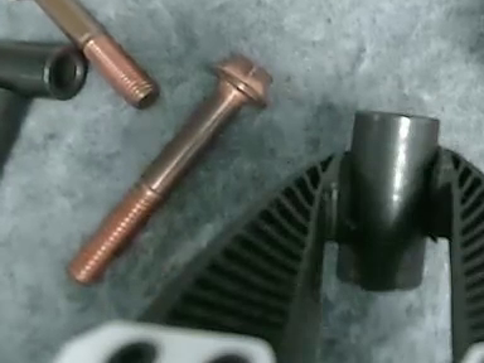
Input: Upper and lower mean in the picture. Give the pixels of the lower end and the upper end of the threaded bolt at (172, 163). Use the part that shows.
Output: (75, 279) and (256, 63)
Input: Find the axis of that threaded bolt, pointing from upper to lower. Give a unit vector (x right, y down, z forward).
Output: x=-0.60, y=0.80, z=0.05
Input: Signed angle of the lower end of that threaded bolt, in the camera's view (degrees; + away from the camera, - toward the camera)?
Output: 5
